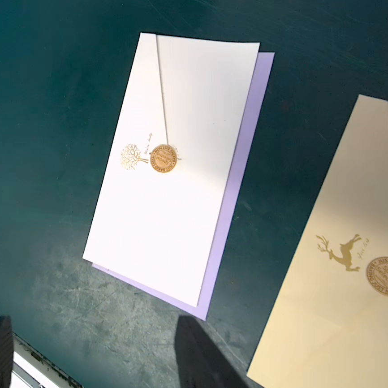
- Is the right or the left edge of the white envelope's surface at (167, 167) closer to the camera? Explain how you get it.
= Normal (right, down, forward): x=-0.08, y=-0.07, z=-0.99
Result: the right edge
